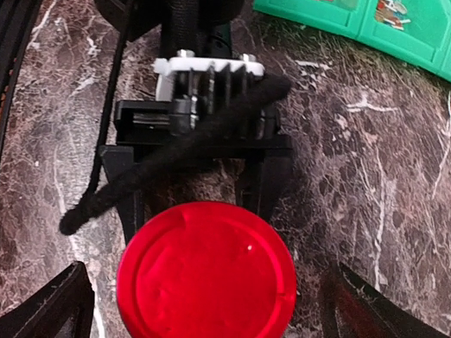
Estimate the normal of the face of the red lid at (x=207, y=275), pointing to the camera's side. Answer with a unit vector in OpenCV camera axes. (0.16, -0.26, -0.95)
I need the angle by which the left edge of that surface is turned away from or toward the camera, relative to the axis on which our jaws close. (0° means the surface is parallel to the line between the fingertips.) Toward by 6 deg
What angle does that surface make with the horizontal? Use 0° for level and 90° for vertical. 3 deg
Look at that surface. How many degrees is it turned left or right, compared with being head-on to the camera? Right by 6 deg
